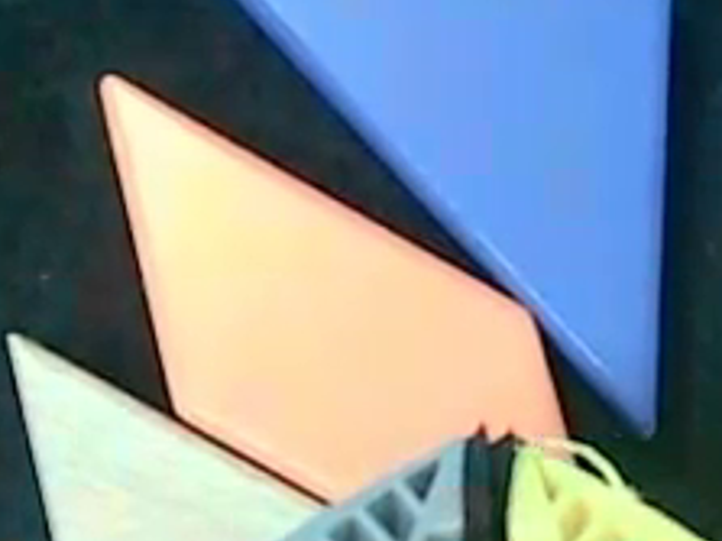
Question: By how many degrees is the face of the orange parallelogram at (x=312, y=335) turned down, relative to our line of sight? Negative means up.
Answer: -5

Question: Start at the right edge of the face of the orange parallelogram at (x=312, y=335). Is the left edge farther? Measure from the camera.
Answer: yes

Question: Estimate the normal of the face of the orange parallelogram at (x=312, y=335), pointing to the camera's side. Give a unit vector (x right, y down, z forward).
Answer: x=-0.13, y=-0.13, z=-0.98

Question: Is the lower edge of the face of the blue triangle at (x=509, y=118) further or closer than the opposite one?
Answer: closer

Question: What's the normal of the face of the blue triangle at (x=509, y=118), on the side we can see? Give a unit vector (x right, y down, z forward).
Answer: x=-0.12, y=-0.17, z=-0.98

